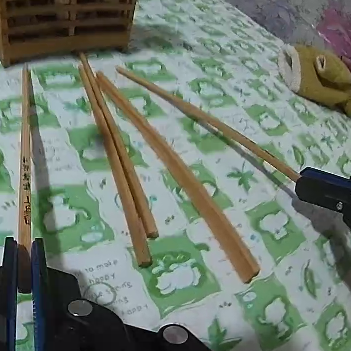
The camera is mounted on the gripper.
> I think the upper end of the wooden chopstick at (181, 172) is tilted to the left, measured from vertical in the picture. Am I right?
yes
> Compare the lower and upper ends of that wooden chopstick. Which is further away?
upper
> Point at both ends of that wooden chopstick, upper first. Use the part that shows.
(96, 75) and (253, 277)
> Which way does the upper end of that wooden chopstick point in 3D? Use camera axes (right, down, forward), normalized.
[-0.58, -0.71, 0.40]
